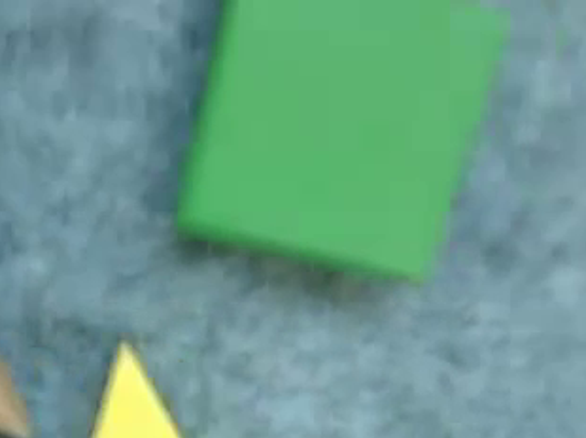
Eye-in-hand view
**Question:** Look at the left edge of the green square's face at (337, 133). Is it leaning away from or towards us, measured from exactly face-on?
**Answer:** Towards.

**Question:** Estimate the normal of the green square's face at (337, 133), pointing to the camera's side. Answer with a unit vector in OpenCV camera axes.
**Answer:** [0.20, 0.02, -0.98]

